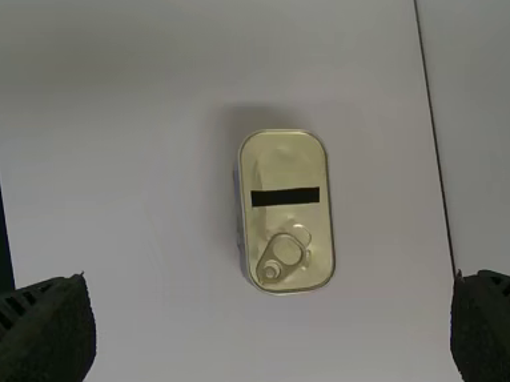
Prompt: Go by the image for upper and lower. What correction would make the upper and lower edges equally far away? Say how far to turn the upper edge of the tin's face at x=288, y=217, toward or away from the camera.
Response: Turn it 6 deg toward the camera.

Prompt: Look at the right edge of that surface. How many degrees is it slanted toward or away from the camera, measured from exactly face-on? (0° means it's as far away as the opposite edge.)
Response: 12 deg away from the camera.

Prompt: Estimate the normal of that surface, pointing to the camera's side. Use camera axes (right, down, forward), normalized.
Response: [0.14, -0.16, -0.98]

